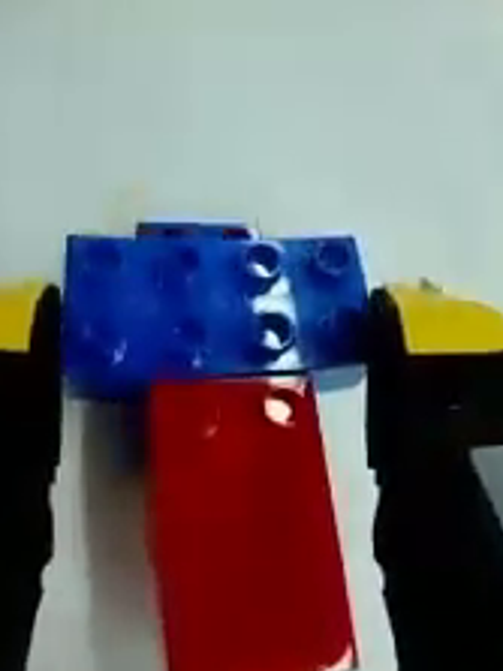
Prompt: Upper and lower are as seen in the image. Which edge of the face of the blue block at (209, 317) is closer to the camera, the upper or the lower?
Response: Lower

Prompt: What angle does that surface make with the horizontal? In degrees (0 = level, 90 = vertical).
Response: 3 degrees

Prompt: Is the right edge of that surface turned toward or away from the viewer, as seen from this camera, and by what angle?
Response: Away by 6 degrees

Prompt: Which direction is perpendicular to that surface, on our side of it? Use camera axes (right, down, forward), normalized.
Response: [0.14, -0.34, -0.93]

